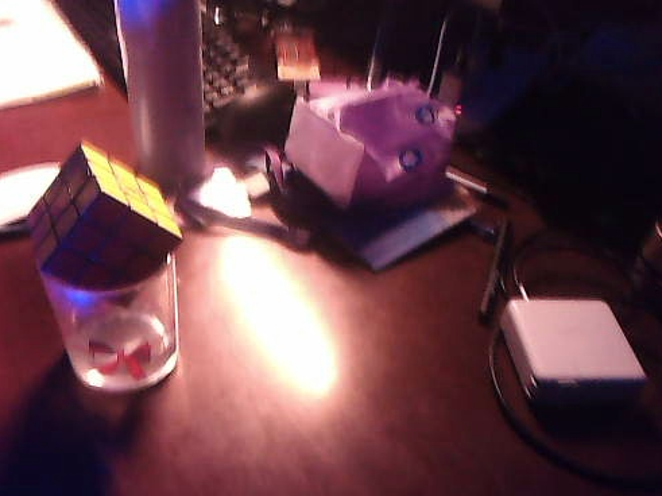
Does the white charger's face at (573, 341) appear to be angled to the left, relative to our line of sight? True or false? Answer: False
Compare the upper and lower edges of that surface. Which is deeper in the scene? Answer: The upper edge
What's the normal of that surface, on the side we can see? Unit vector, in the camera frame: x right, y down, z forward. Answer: [0.09, -0.76, -0.64]
